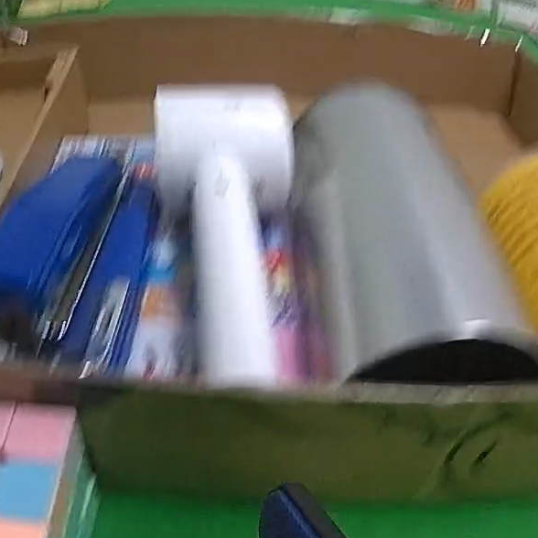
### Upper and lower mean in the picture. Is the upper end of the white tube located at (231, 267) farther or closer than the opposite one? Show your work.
Ends: upper (220, 149); lower (235, 387)
Axis, lower to upper (right, down, forward): [-0.09, -0.75, 0.66]
Result: Farther

